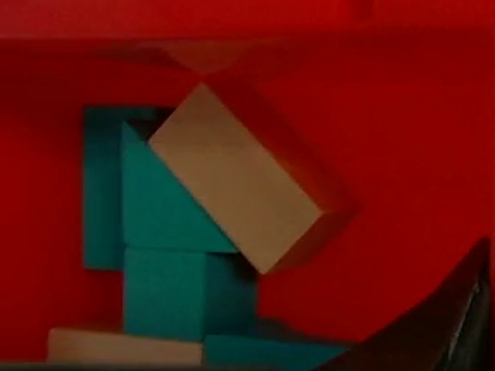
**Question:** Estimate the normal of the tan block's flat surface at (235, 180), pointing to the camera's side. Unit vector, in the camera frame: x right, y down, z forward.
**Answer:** [-0.52, 0.02, -0.85]

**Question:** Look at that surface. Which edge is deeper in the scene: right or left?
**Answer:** Left.

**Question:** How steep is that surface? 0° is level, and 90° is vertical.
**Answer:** 57 degrees.

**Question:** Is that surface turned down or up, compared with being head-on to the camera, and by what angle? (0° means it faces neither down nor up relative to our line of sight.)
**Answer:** 1 degree down.

